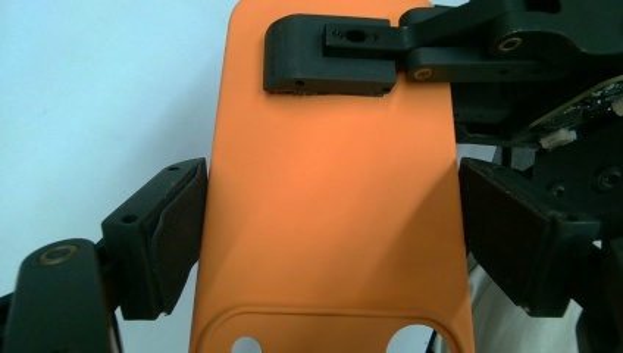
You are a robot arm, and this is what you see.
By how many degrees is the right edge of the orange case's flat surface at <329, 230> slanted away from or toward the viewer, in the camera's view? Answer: 6 deg away.
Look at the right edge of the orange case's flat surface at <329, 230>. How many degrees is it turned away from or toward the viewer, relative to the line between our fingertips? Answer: 3 deg away.
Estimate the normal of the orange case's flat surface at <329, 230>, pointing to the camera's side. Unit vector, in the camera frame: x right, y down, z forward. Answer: x=0.05, y=-0.20, z=-0.98
